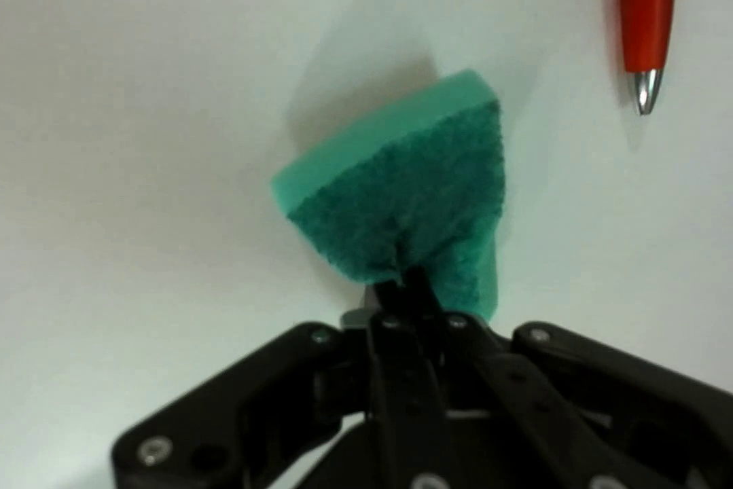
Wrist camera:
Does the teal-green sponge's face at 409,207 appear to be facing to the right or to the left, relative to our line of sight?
to the right

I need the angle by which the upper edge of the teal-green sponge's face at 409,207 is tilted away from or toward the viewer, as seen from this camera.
toward the viewer by 26 degrees

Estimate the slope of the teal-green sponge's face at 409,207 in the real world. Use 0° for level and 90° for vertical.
3 degrees

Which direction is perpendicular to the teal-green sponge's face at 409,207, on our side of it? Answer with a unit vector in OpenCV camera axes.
(0.28, 0.47, -0.84)

